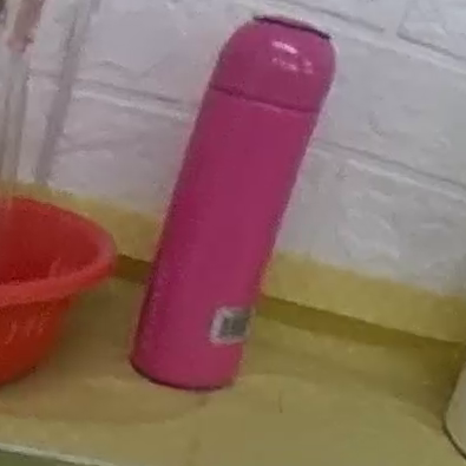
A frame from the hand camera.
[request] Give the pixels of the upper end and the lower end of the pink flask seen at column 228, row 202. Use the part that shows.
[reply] column 294, row 21 and column 177, row 389
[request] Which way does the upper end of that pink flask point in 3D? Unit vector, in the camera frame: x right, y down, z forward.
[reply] (0.25, -0.95, -0.20)
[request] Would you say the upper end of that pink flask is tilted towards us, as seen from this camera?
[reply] Yes
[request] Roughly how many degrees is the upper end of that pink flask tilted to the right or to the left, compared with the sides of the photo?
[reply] 18 degrees right
